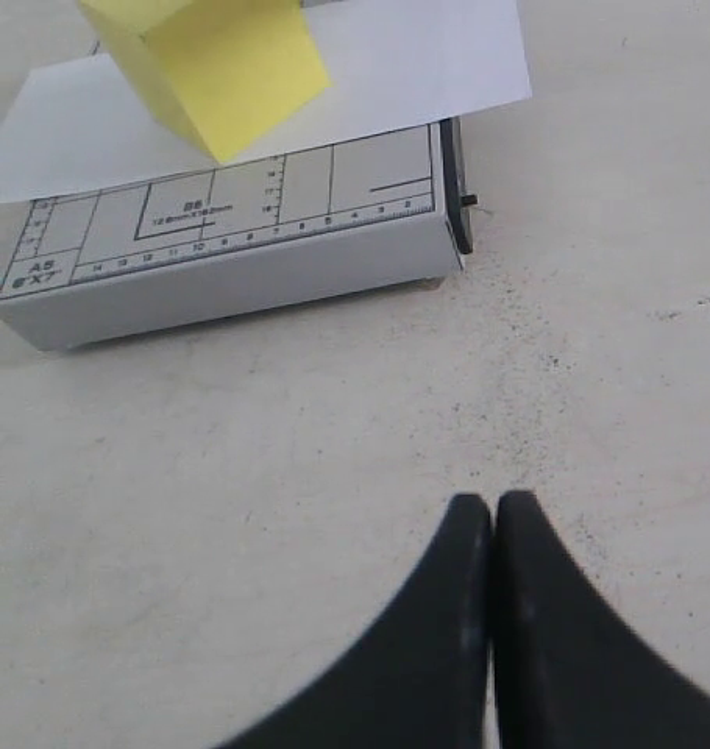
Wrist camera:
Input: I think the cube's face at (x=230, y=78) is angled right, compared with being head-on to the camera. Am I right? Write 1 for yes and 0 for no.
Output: 1
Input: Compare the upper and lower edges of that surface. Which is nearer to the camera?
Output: upper
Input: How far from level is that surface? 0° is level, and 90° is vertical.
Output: 88°
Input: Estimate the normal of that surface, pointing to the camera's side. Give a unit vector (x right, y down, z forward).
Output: [0.59, 0.54, -0.60]
